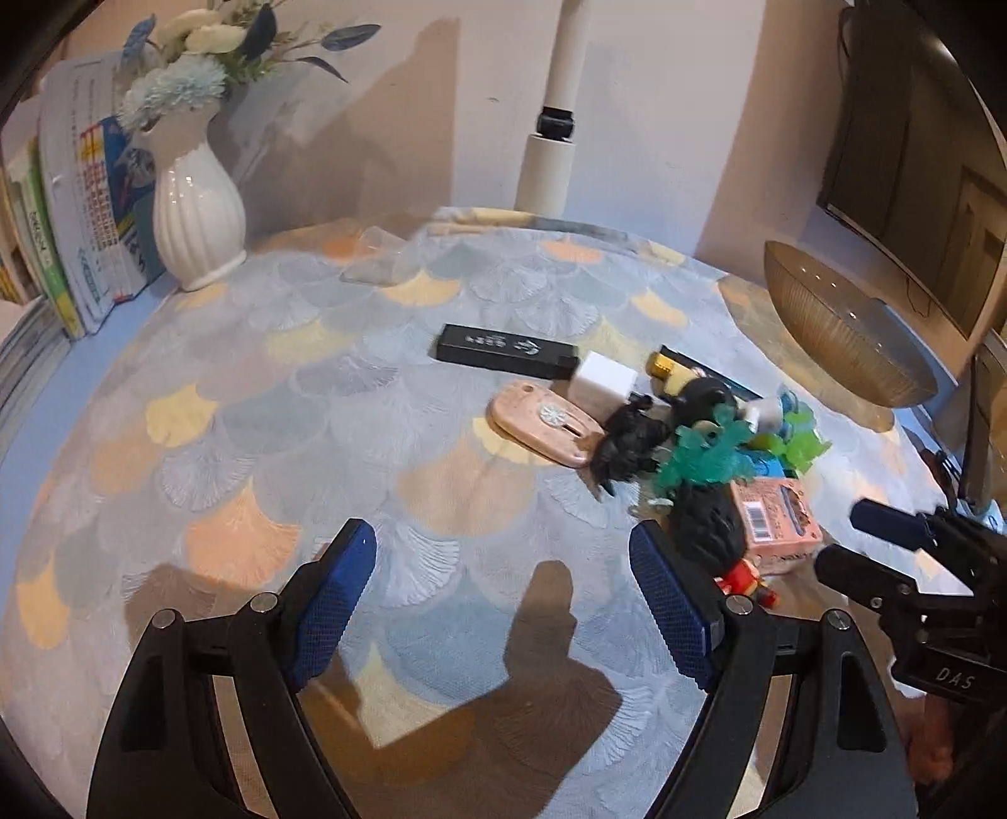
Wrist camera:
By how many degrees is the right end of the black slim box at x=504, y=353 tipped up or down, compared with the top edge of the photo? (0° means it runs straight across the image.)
10° down.
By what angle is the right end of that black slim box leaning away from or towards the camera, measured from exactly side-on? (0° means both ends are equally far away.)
1° towards.
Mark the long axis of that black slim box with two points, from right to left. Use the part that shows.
x=578, y=366 and x=429, y=341
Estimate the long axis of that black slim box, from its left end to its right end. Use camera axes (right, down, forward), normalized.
x=0.99, y=0.17, z=0.00
